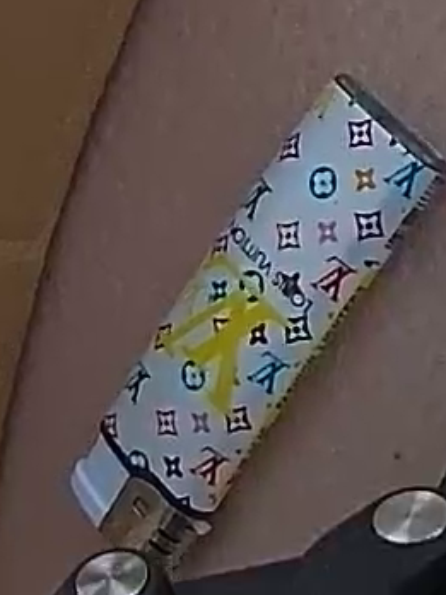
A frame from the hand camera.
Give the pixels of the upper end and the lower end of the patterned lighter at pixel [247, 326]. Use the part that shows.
[394, 114] and [115, 544]
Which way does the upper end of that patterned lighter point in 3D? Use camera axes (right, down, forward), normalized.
[0.54, -0.77, -0.34]
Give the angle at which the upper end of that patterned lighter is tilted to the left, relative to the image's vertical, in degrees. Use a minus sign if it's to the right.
-33
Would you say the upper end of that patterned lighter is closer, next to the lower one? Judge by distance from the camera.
yes
